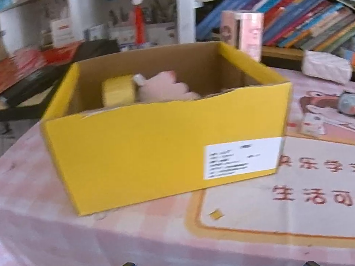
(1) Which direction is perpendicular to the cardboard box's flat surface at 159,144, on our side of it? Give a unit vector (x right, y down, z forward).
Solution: [0.21, 0.49, -0.85]
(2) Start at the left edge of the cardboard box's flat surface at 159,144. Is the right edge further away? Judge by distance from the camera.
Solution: Yes.
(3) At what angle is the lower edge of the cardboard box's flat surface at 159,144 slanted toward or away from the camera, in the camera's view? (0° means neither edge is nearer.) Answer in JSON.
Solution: {"direction": "away", "degrees": 32}
